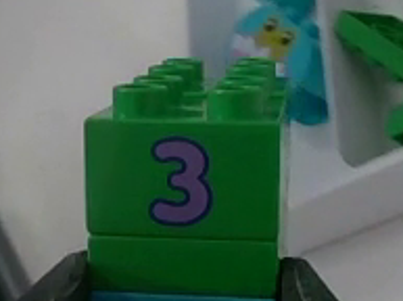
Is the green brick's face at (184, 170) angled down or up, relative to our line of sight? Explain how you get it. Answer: Normal (right, down, forward): (-0.08, 0.13, -0.99)
Result: down
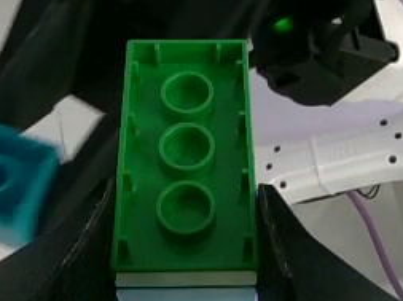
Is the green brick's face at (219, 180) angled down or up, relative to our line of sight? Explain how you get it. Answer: Normal (right, down, forward): (0.01, -0.61, -0.79)
Result: up
